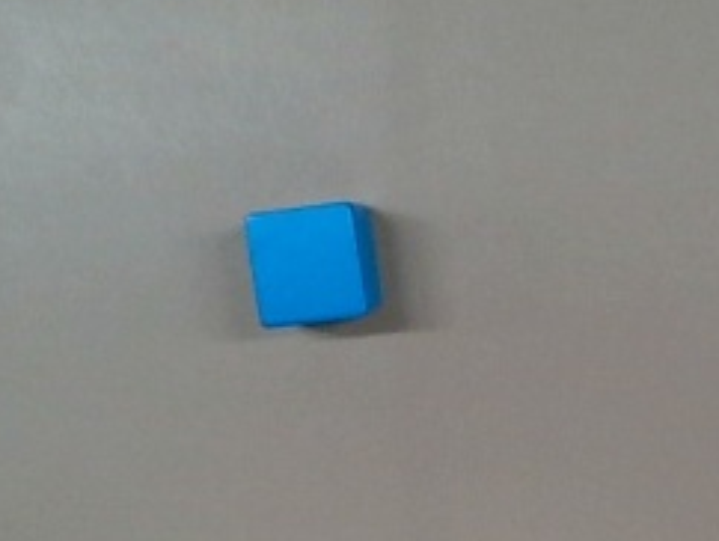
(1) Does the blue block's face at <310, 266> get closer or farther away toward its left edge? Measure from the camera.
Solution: Farther away.
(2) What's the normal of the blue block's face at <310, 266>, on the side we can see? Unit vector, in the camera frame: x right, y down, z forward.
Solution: x=-0.16, y=0.02, z=-0.99
